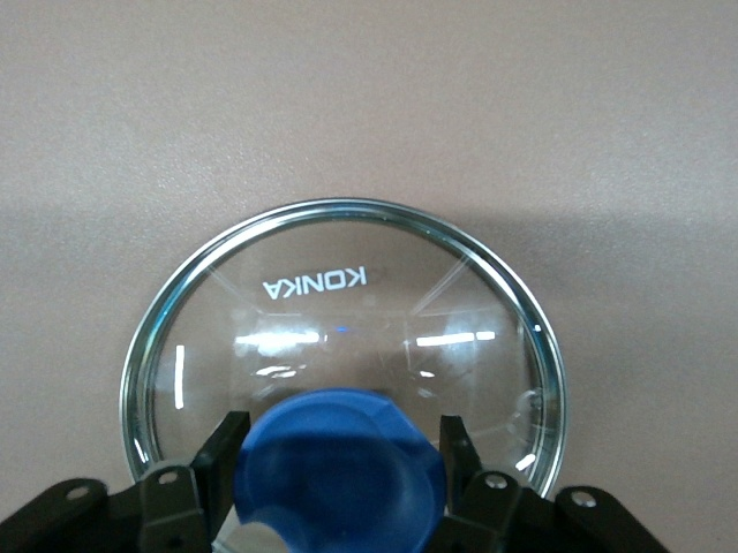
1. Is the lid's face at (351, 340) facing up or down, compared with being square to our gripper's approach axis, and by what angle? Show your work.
Normal (right, down, forward): (0.02, 0.13, -0.99)
Fingers: (0.01, -0.08, 1.00)
Result: down by 3°
